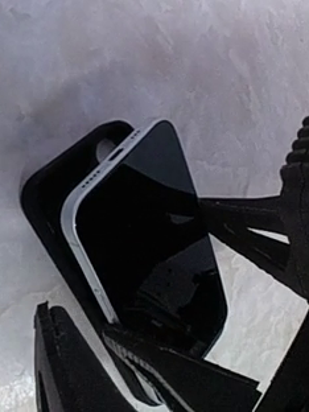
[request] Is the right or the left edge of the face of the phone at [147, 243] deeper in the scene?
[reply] right
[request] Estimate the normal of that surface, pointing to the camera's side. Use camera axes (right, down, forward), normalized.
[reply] x=0.75, y=0.07, z=-0.66
